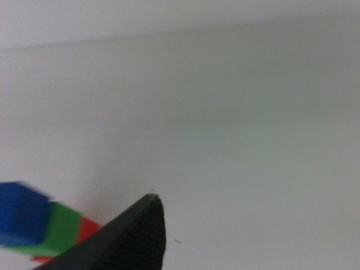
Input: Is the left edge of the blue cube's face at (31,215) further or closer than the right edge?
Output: closer
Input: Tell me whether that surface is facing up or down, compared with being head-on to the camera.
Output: up
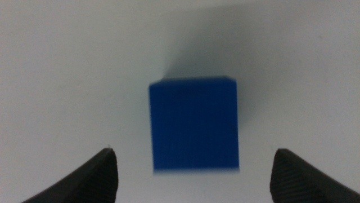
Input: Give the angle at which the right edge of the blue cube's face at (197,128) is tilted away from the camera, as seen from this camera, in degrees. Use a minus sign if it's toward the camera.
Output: -2
